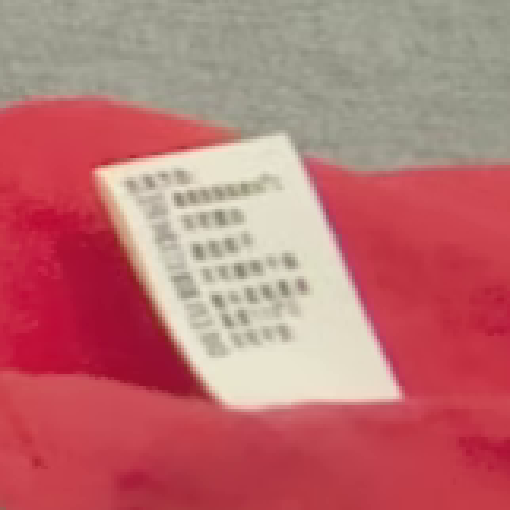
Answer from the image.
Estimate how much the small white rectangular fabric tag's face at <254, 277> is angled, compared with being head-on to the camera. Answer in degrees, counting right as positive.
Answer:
39
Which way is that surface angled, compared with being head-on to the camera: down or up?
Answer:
Up
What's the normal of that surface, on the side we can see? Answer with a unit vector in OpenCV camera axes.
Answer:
[0.60, -0.32, -0.73]
